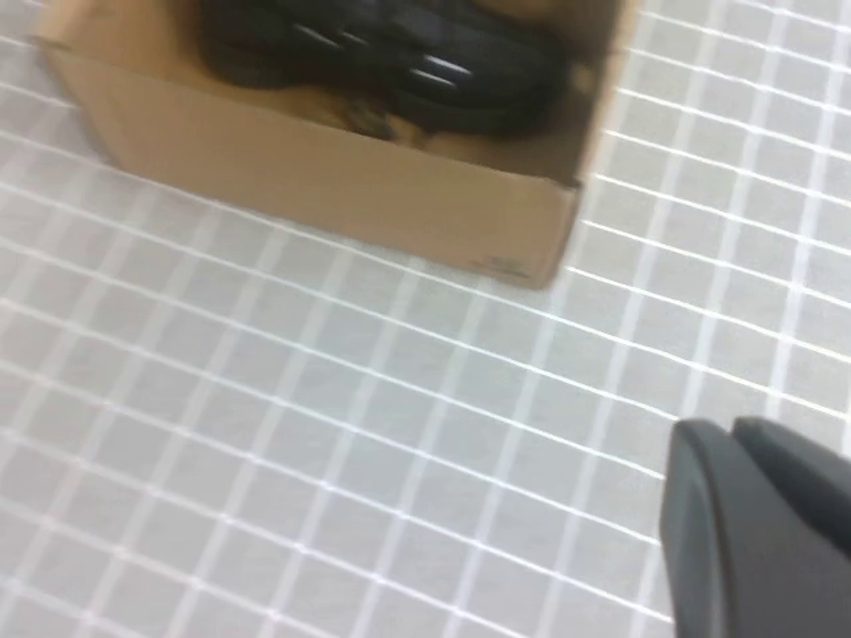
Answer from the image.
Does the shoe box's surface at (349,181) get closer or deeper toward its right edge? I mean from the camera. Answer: Closer
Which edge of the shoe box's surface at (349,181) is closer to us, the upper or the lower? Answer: Upper
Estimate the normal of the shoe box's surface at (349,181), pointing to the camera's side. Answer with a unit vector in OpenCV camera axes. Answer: (-0.30, 0.89, -0.35)
